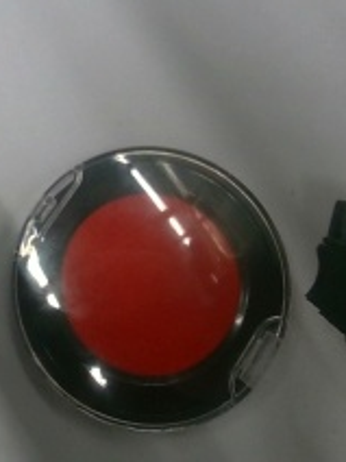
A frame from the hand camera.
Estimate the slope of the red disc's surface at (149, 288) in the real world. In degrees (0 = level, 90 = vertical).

1 degree

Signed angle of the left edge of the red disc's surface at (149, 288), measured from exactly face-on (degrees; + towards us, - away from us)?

7

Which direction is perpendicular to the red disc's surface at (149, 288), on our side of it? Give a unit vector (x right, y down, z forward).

[0.17, -0.10, -0.98]

